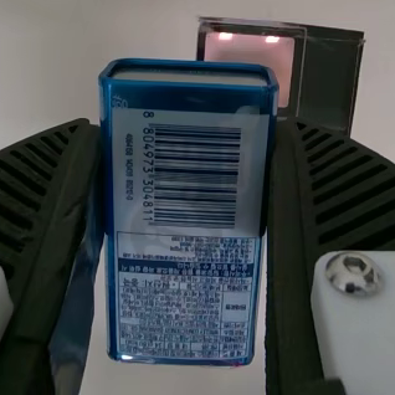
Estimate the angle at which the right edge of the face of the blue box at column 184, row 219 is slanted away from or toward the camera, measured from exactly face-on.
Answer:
Toward the camera by 4°
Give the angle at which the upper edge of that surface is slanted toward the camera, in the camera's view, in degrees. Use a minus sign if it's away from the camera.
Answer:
28
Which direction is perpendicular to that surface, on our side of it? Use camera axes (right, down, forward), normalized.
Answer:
[-0.04, 0.42, -0.91]
